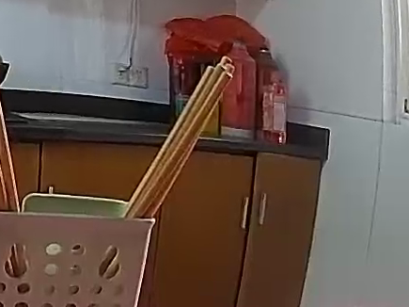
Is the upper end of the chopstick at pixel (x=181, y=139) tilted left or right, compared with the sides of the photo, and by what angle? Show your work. Ends: upper (x=225, y=58); lower (x=134, y=219)
Result: Right by 29 degrees
